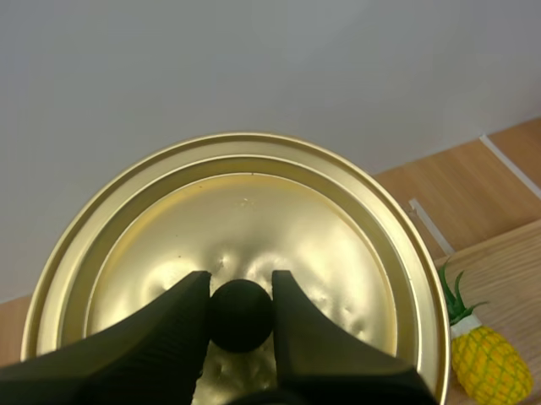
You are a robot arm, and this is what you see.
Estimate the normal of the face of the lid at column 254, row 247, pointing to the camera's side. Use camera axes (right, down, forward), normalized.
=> [0.02, -0.27, -0.96]
